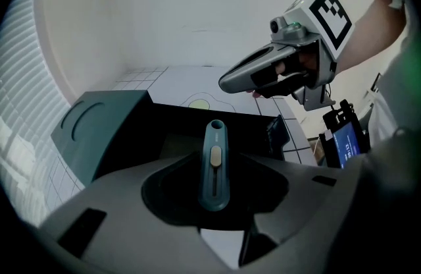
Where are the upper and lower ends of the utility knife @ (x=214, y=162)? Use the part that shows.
(x=214, y=119) and (x=214, y=211)
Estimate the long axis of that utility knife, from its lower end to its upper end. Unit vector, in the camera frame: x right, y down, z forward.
[0.03, -0.81, 0.58]
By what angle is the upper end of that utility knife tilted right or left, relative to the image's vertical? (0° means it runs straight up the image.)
0 deg
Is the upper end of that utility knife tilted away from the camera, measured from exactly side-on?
yes
